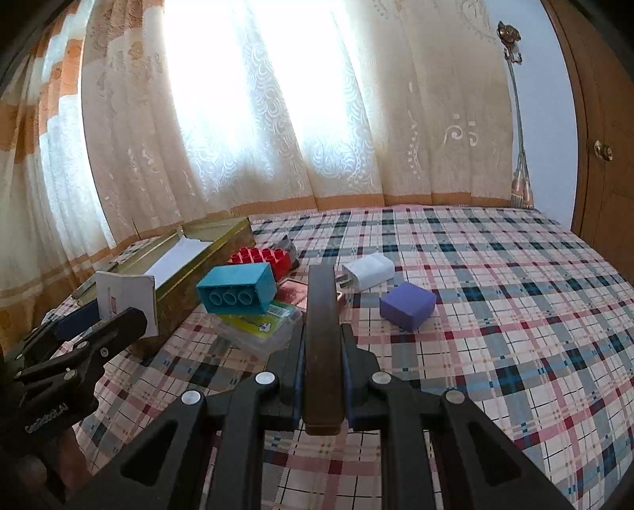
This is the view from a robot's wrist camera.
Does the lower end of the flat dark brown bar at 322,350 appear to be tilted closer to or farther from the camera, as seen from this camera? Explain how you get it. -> Ends: lower 321,435; upper 323,263
Axis, upper to lower (right, down, forward): x=-0.03, y=0.48, z=-0.88
Result: closer
